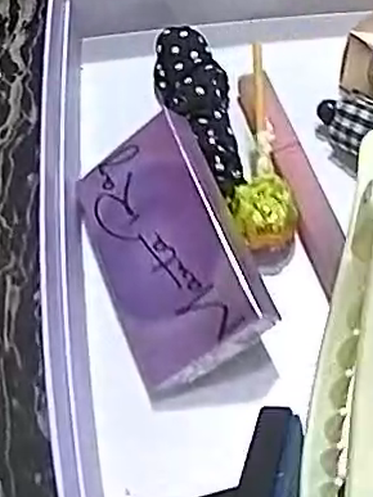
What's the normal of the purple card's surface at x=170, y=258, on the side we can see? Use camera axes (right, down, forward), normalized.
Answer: [-0.57, -0.15, -0.81]
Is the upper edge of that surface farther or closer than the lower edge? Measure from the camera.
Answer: Farther
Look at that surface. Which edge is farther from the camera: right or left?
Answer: The left edge
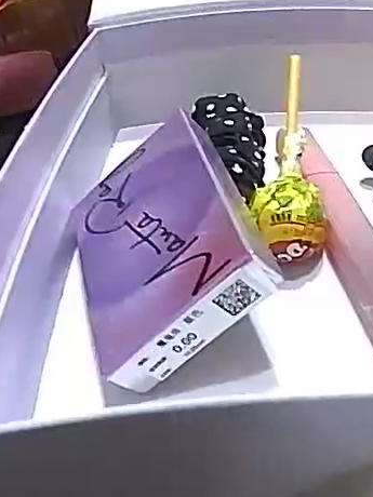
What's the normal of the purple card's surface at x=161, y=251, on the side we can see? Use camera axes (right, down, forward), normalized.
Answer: [-0.64, -0.51, -0.57]
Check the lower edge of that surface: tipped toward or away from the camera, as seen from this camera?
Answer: Toward the camera
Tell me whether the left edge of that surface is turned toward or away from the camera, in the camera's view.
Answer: Away from the camera
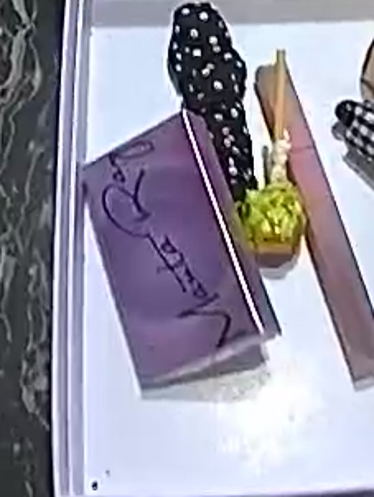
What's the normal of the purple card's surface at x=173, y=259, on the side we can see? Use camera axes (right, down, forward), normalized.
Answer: [-0.51, -0.09, -0.85]
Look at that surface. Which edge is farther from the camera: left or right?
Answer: The left edge
